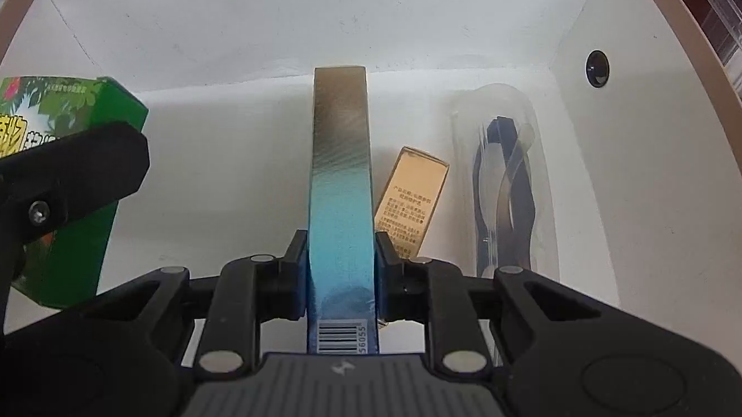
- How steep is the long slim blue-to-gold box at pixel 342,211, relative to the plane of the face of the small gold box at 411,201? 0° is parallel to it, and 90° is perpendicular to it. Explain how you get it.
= Ends: upper 339,66; lower 346,355
Axis, lower to upper (right, down, forward): [-0.05, -0.89, 0.46]
Other normal: [0.05, -0.27, -0.96]
Result: 12 degrees
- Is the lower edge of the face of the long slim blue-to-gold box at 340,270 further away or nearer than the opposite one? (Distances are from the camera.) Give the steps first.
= Normal (right, down, forward): [0.05, -0.51, -0.86]
Result: Nearer
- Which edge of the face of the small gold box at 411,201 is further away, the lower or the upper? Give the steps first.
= Normal (right, down, forward): [0.05, -0.27, -0.96]
Result: Upper
